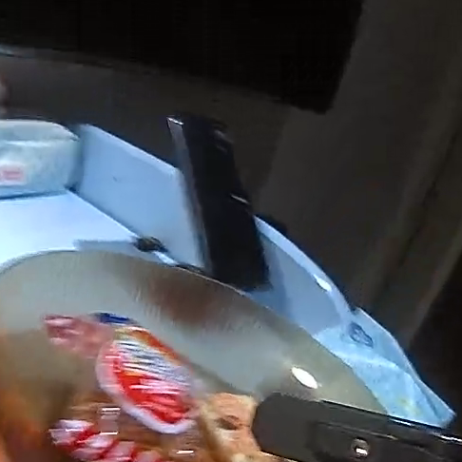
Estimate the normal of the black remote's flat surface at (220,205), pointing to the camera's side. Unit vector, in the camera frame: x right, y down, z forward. (0.69, -0.35, -0.64)
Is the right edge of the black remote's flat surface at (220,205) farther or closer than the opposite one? farther
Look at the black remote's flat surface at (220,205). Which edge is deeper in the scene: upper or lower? the upper edge
